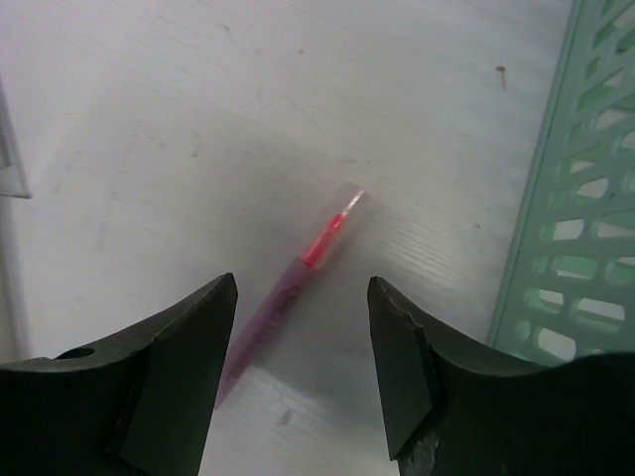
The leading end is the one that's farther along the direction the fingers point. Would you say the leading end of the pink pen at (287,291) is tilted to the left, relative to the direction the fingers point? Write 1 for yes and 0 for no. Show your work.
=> Ends: upper (360,188); lower (208,402)
Axis, lower to upper (right, down, forward): (0.58, -0.81, -0.06)
Fingers: (0.01, -0.77, 0.64)
Result: 0
